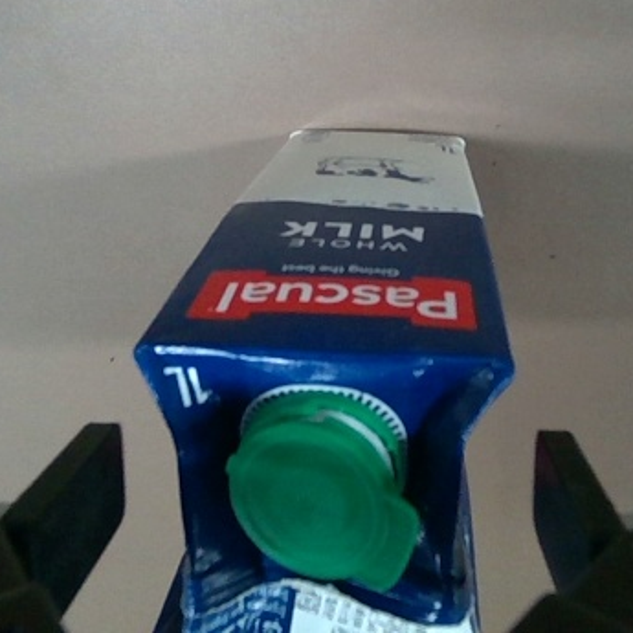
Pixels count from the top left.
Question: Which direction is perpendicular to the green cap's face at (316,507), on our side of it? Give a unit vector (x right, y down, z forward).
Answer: (-0.30, 0.38, -0.88)

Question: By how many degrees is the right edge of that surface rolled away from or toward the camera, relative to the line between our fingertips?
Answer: toward by 13 degrees

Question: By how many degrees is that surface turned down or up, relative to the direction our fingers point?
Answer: down by 9 degrees

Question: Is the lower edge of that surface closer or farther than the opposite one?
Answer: farther

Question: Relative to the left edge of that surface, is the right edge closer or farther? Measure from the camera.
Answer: closer

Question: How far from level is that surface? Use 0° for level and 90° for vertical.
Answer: 11 degrees

